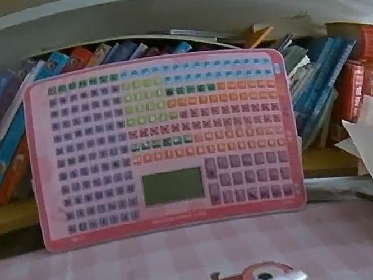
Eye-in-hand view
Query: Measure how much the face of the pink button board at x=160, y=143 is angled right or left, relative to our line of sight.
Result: 3 degrees right
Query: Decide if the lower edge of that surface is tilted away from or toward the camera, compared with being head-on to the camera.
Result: toward
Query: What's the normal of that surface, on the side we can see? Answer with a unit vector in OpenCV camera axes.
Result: (0.11, -0.22, -0.97)
